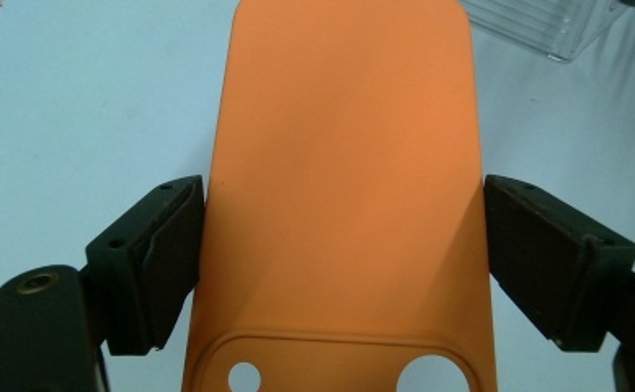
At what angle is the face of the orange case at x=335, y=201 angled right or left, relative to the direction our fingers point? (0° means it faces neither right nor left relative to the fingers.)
0 deg.
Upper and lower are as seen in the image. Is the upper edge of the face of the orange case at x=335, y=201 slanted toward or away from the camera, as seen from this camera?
Away from the camera.
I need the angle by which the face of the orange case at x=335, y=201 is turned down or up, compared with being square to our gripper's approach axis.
Up by 32 deg.
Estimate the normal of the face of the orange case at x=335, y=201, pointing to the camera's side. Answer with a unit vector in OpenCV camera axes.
x=-0.01, y=-0.26, z=-0.97
